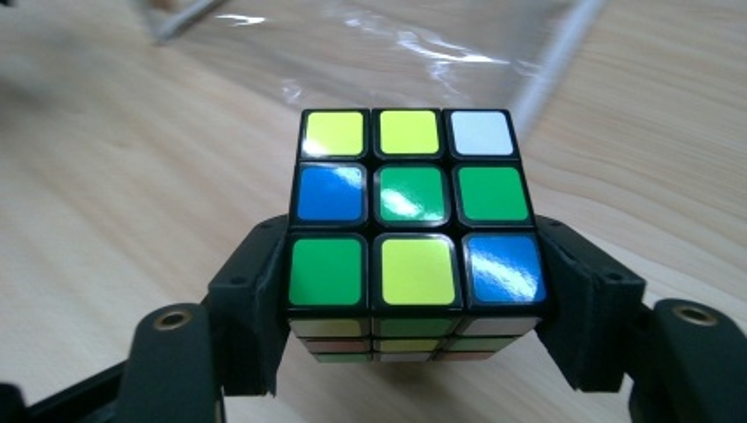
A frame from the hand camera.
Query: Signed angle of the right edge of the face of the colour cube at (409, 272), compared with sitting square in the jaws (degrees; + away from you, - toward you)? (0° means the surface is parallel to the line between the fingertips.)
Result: 0
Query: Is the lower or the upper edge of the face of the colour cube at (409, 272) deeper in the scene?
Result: Upper
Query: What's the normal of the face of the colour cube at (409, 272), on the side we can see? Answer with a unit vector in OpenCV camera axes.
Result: x=0.00, y=-0.49, z=-0.87
